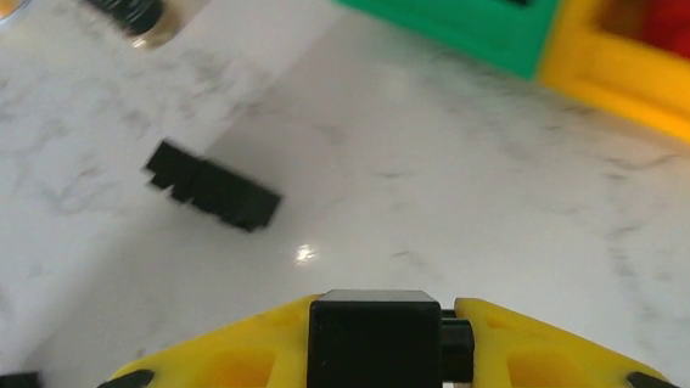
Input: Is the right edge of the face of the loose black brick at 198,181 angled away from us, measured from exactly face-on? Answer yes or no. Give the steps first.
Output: Normal (right, down, forward): [-0.34, -0.26, -0.90]
Result: No
